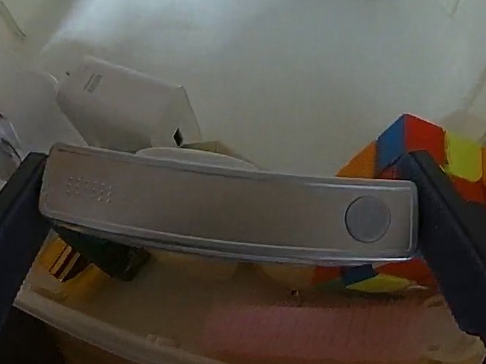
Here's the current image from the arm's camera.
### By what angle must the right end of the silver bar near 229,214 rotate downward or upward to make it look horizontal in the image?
Turn it upward by 8°.

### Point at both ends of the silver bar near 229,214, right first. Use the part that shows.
418,230 and 42,176

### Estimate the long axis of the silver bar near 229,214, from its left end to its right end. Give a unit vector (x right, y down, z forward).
[0.99, 0.14, 0.01]

